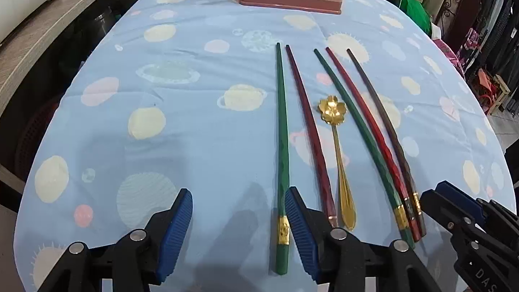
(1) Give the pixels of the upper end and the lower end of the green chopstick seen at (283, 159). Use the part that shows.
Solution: (277, 43) and (280, 274)
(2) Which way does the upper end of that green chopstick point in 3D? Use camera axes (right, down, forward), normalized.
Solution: [0.04, -0.84, 0.53]
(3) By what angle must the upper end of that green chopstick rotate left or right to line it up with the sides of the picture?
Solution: Turn it 1° right
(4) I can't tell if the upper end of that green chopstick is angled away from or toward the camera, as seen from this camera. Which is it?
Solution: Away from the camera
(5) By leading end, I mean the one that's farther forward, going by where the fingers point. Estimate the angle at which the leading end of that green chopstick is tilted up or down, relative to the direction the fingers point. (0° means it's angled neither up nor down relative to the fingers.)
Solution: 40° up
